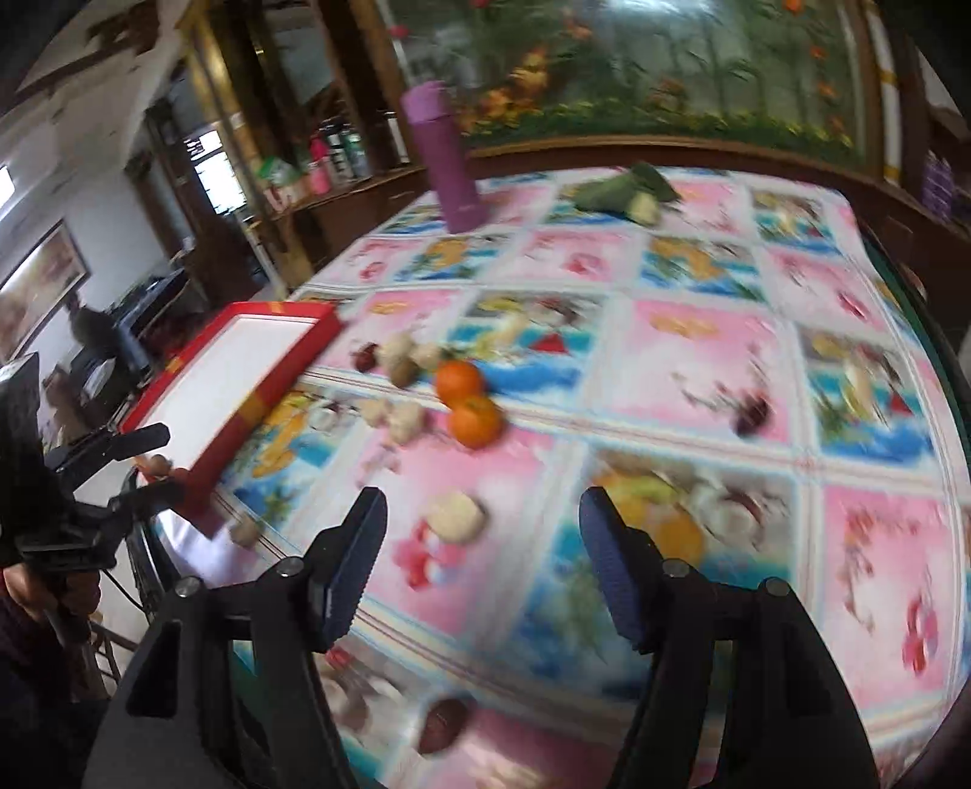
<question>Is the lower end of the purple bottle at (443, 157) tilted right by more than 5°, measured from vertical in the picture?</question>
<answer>yes</answer>
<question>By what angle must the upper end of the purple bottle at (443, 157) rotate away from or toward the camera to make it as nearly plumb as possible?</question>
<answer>turn it 2° away from the camera</answer>
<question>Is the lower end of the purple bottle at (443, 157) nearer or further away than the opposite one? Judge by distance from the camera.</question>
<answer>further away</answer>
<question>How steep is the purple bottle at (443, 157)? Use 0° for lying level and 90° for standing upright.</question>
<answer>87°</answer>
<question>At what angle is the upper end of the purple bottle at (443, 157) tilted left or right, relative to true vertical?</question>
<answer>1° left</answer>
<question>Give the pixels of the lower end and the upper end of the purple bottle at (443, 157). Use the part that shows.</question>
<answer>(468, 231) and (418, 85)</answer>
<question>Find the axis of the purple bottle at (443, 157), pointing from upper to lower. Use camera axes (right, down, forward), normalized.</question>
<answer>(0.25, 0.66, 0.71)</answer>
